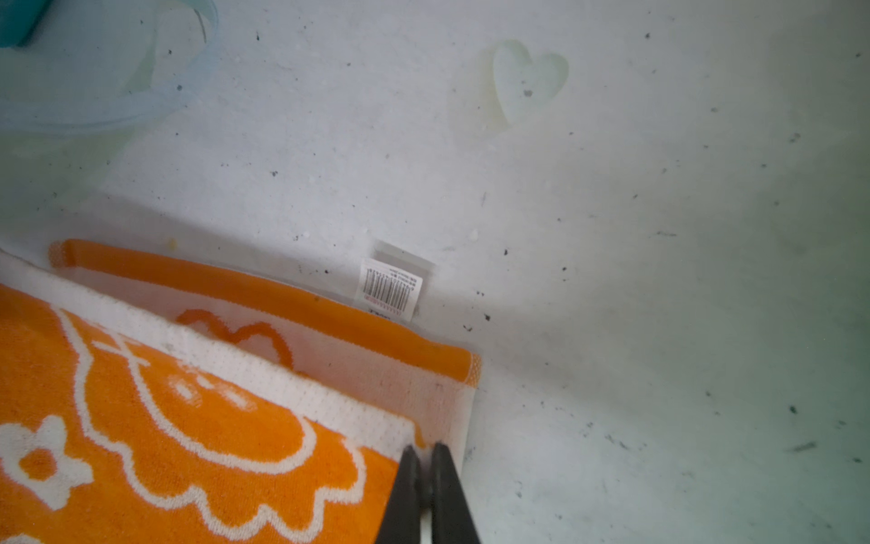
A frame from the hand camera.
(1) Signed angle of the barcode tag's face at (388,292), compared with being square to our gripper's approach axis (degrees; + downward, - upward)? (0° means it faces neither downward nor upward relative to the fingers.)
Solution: -26
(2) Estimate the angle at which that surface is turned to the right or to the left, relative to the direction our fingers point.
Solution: Left by 11 degrees.
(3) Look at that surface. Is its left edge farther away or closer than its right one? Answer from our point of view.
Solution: Farther away.
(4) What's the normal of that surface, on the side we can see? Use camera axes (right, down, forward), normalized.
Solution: x=-0.13, y=-0.03, z=-0.99
